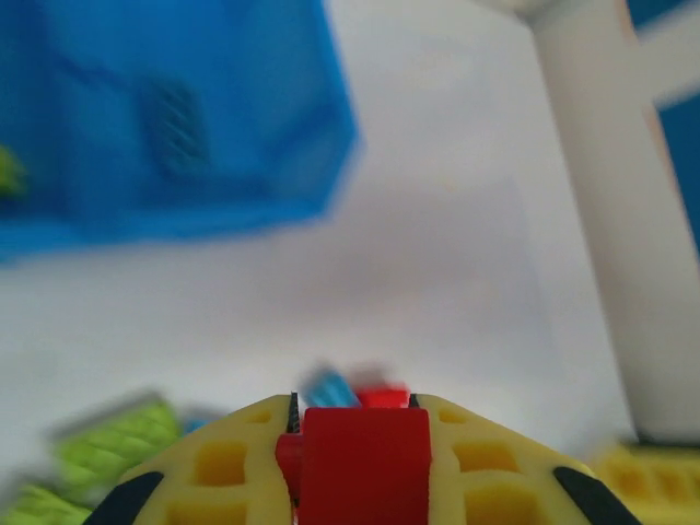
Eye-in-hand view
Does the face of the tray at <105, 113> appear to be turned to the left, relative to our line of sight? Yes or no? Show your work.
Normal (right, down, forward): [0.59, -0.21, -0.78]
Result: no

